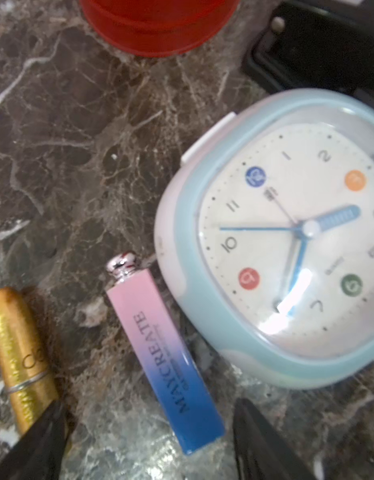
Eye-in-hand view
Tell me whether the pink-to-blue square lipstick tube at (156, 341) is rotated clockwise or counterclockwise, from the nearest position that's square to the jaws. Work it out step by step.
Ends: upper (115, 256); lower (206, 446)
Axis, lower to upper (right, down, forward): (-0.48, -0.88, 0.04)
Fingers: (-0.12, -0.44, 0.89)
Result: counterclockwise

